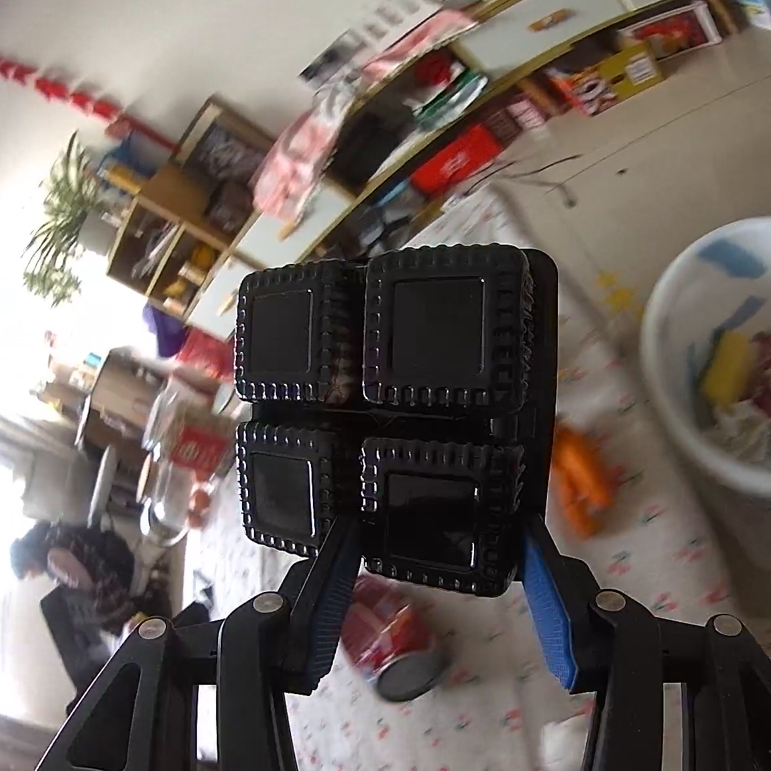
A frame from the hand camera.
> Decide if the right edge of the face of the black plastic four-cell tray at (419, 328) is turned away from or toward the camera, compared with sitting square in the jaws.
Toward
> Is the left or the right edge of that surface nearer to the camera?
Right
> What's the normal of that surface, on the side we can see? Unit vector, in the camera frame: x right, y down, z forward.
x=-0.40, y=-0.01, z=-0.91
